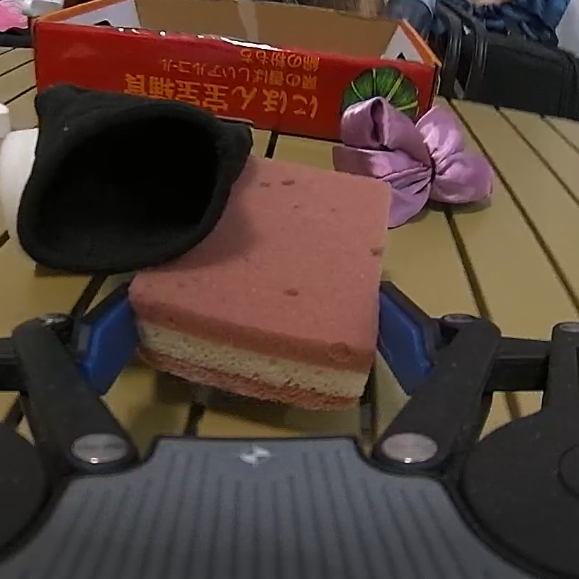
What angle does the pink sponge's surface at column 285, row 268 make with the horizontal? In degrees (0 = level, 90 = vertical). 4 degrees.
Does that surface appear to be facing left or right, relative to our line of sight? Right.
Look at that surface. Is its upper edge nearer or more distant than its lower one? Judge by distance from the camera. More distant.
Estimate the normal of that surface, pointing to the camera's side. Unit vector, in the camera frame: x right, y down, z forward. (0.12, -0.74, -0.66)
